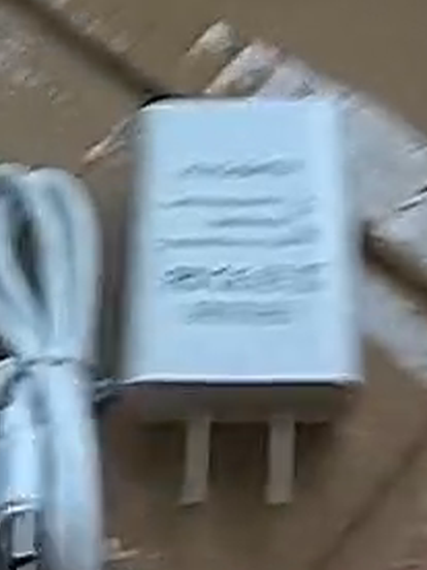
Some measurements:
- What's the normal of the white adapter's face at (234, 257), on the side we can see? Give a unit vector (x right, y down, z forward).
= (-0.02, -0.38, -0.92)
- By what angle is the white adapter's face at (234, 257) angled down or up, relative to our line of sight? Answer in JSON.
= {"direction": "up", "degrees": 24}
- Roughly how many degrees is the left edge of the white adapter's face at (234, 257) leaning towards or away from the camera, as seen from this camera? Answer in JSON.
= {"direction": "none", "degrees": 0}
